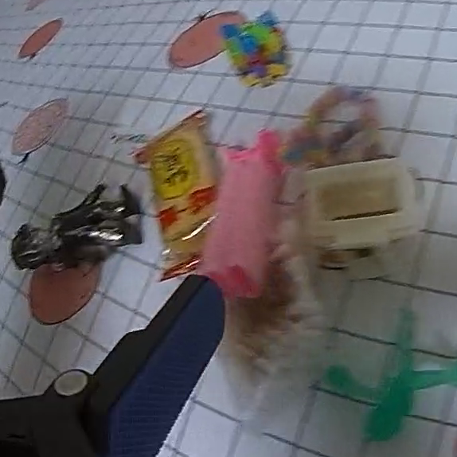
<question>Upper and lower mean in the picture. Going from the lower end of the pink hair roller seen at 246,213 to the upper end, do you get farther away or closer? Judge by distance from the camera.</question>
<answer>Farther away.</answer>
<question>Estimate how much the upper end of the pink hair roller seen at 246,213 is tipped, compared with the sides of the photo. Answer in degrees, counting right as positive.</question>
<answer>9</answer>
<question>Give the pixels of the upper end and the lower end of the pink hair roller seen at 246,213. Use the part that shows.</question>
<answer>262,128 and 234,297</answer>
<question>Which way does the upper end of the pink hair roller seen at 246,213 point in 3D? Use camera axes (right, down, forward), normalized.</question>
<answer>x=0.14, y=-0.66, z=0.74</answer>
